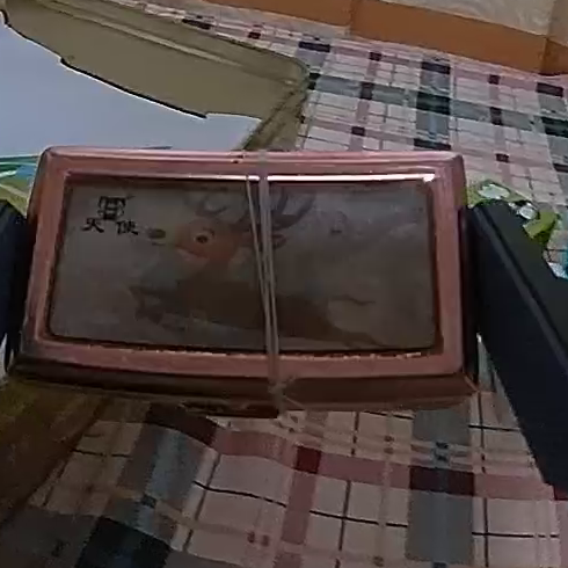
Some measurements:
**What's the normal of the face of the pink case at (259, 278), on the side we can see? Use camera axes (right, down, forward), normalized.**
x=-0.02, y=-0.28, z=-0.96

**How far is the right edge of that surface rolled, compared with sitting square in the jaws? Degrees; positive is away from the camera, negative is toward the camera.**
-5

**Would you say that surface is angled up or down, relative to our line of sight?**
Up.

